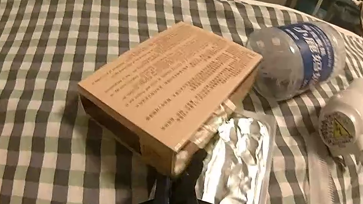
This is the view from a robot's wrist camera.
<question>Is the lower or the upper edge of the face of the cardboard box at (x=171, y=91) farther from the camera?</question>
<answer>upper</answer>
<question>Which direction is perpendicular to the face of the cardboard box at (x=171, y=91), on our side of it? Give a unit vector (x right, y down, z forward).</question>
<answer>[0.11, -0.69, -0.71]</answer>
